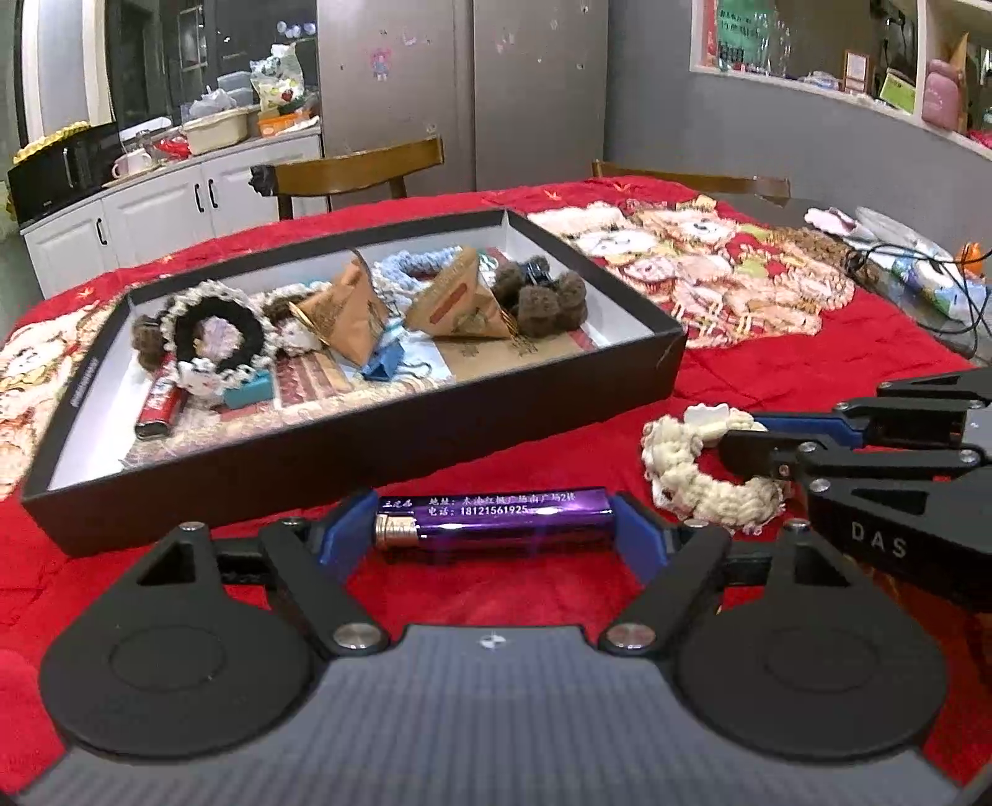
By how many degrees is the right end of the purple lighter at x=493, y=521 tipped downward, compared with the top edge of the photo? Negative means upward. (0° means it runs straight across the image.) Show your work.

Ends: right x=612, y=511; left x=374, y=525
Result: -4

